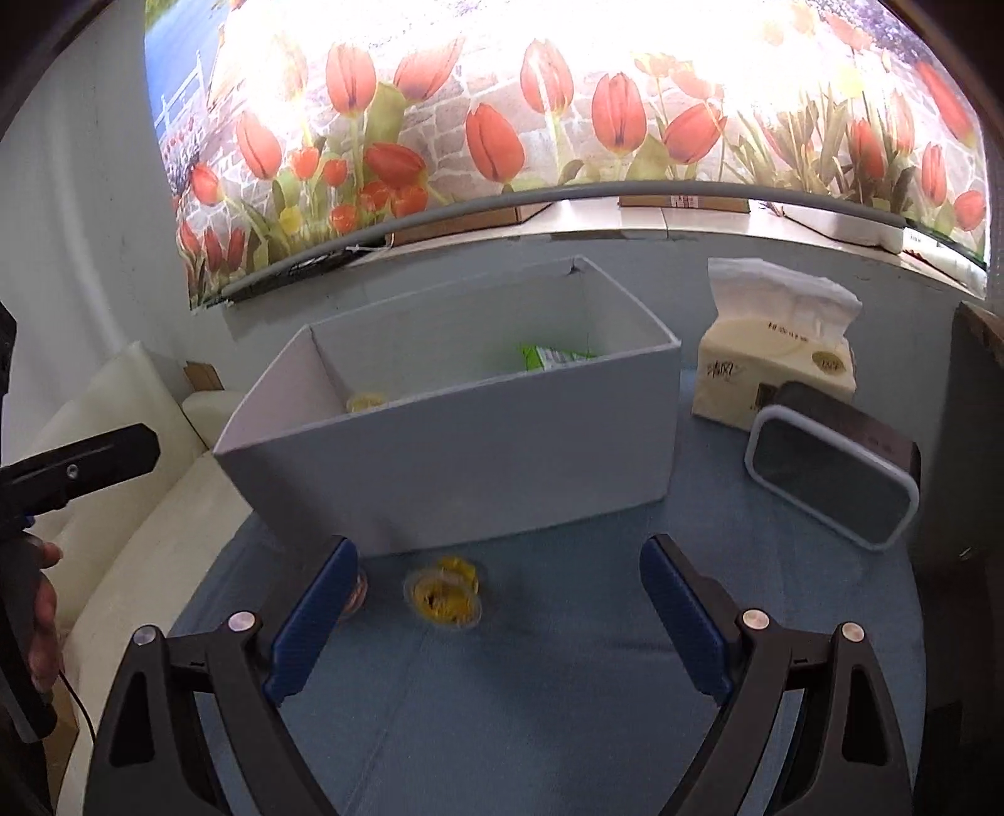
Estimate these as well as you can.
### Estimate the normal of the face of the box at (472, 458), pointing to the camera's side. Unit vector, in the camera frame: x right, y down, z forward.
x=0.10, y=0.56, z=-0.82

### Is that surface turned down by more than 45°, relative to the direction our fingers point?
nope

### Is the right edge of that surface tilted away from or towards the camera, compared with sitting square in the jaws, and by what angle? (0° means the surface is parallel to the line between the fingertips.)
5° away from the camera

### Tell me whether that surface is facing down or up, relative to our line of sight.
down

